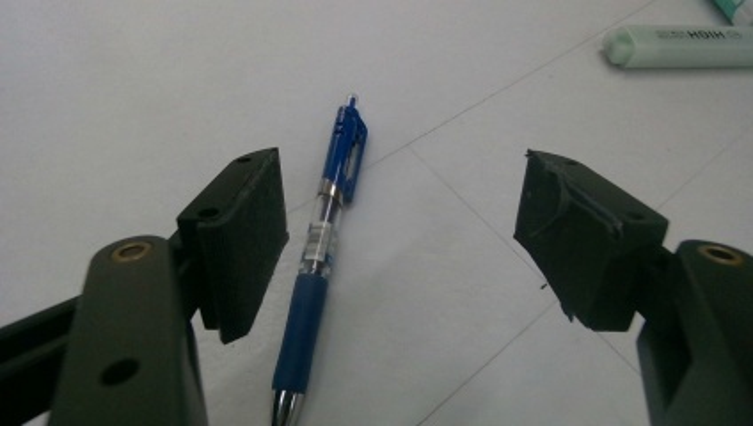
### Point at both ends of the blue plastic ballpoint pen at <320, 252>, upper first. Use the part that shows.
<360, 96> and <277, 425>

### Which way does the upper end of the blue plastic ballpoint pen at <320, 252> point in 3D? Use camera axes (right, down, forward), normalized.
(0.15, -0.83, 0.53)

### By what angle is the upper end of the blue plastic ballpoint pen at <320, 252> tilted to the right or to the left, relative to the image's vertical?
14 degrees to the right.

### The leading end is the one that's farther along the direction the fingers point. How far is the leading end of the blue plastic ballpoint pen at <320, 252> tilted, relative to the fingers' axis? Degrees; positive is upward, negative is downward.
40

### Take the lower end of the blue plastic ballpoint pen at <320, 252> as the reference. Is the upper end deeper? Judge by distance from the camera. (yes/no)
Yes.

